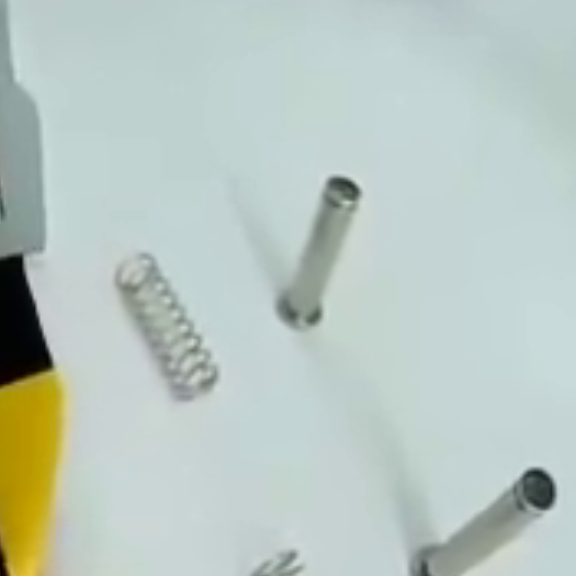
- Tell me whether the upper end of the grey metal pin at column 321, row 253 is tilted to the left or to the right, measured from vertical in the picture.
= To the right.
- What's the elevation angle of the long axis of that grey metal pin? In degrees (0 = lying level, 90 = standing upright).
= 87°.
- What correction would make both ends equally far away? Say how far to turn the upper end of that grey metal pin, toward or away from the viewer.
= Turn it away from the viewer by 45°.
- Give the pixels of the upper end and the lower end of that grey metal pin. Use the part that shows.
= column 347, row 179 and column 292, row 326
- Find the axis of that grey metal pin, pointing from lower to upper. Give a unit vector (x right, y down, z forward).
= [0.24, -0.63, -0.74]
